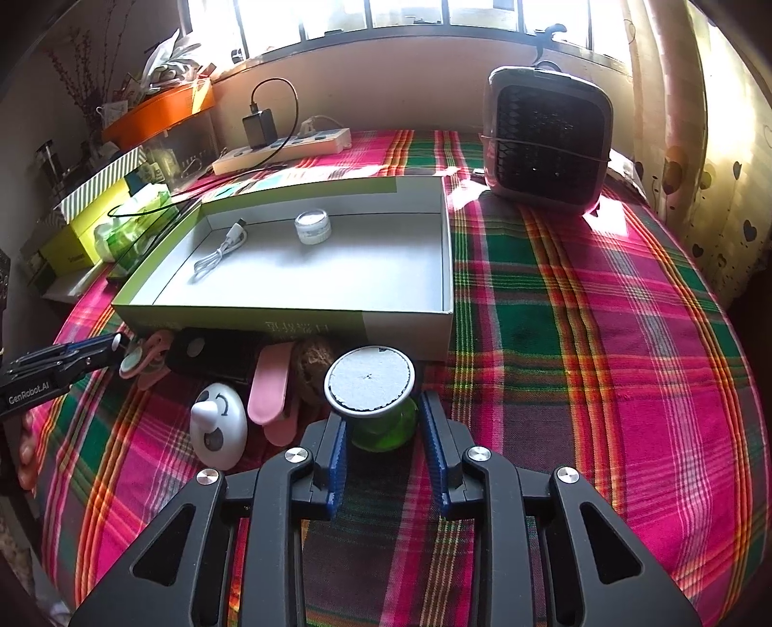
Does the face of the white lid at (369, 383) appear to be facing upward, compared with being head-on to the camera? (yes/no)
Yes
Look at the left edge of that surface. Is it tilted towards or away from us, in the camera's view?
Away from us
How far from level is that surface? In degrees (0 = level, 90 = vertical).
5°
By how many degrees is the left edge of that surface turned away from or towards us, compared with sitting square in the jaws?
Away from us by 9°
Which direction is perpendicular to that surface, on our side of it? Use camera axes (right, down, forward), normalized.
[-0.14, -0.71, -0.69]
